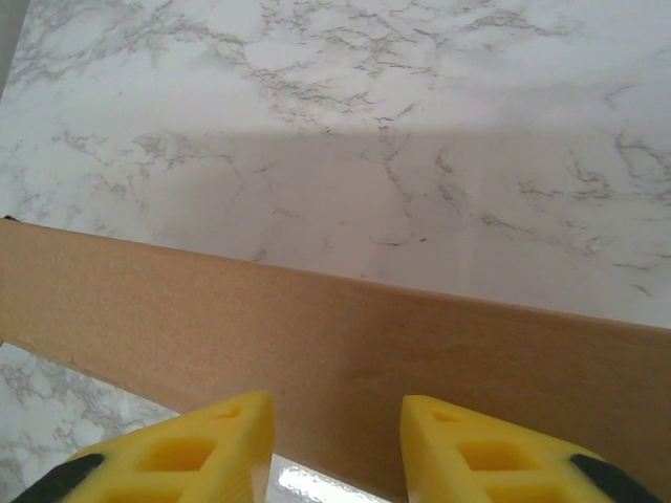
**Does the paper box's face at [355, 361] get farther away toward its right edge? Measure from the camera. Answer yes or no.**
No

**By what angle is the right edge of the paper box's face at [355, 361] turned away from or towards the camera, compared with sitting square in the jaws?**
Towards by 22°

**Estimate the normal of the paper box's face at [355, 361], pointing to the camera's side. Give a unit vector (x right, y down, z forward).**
[-0.38, -0.25, -0.89]

